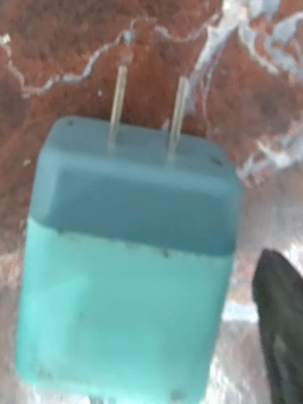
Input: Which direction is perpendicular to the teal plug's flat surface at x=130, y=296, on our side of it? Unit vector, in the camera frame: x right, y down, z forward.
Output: (0.06, 0.44, -0.90)
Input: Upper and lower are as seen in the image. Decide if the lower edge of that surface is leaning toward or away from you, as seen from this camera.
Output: away
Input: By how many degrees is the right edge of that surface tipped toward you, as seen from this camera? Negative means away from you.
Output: -1
